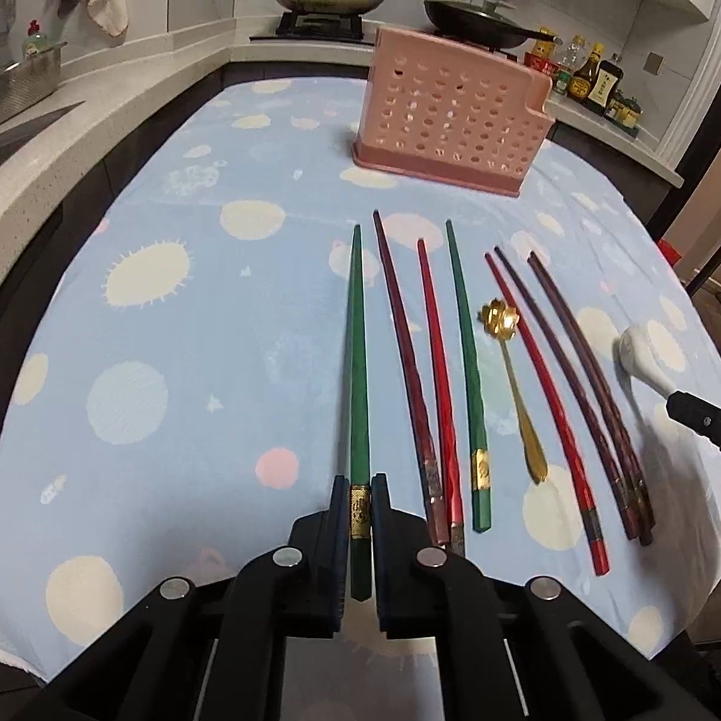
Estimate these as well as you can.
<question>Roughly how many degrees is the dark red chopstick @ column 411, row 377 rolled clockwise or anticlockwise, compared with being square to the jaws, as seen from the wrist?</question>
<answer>anticlockwise by 8 degrees</answer>
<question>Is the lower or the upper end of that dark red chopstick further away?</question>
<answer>upper</answer>
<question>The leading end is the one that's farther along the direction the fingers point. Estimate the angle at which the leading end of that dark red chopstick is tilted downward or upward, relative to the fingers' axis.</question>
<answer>up by 45 degrees</answer>
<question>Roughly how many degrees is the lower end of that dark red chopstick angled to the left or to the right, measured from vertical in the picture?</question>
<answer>right by 11 degrees</answer>
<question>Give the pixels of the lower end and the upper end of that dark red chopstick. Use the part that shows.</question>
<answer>column 440, row 544 and column 375, row 210</answer>
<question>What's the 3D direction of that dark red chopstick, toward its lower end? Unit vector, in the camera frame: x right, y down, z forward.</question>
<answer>[0.10, 0.83, -0.55]</answer>
